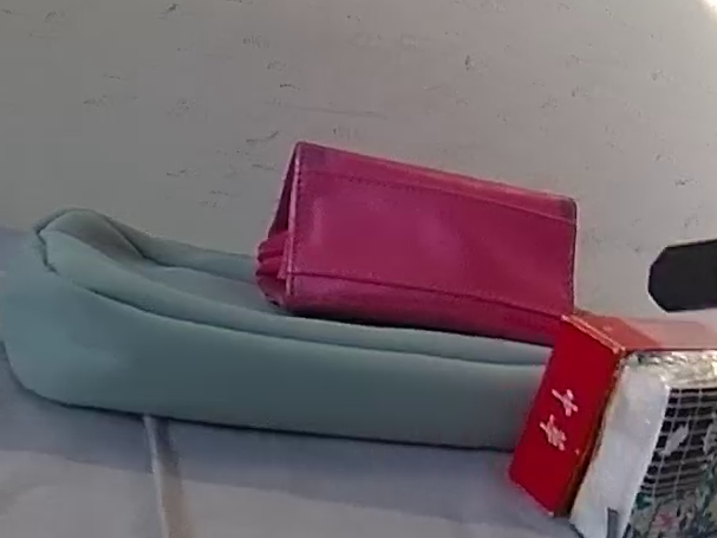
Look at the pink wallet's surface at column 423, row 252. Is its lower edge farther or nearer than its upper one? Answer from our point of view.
Nearer.
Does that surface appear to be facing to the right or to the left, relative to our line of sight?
Right.
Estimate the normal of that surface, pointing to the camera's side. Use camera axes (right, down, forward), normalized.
[0.24, -0.21, -0.95]
